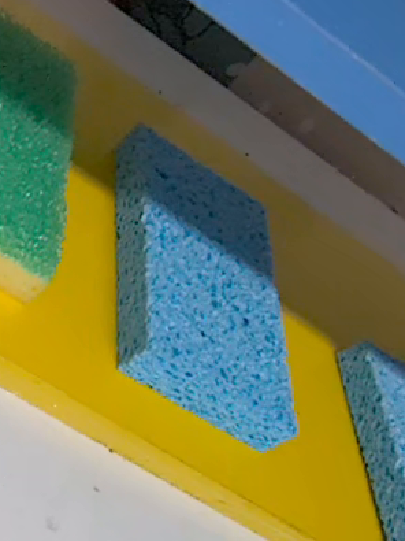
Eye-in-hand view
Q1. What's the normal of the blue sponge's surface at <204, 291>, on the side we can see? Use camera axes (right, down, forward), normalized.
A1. x=0.71, y=-0.53, z=-0.46

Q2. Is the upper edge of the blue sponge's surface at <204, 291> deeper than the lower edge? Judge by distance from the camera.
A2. yes

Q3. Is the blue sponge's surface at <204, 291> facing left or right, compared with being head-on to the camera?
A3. right

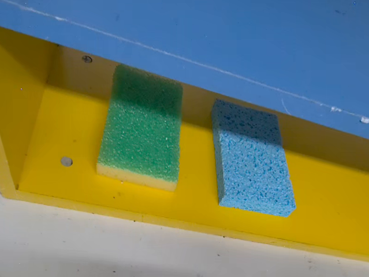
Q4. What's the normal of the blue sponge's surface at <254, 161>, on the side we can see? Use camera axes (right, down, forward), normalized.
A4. x=0.27, y=-0.69, z=-0.67

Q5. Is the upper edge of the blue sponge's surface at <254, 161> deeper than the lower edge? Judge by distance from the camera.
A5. yes

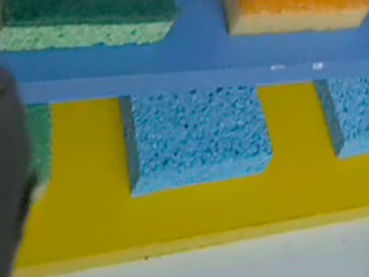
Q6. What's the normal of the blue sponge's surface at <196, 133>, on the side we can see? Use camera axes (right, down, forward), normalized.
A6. x=0.31, y=-0.48, z=-0.82

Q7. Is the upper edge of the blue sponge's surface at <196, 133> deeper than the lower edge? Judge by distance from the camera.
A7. yes

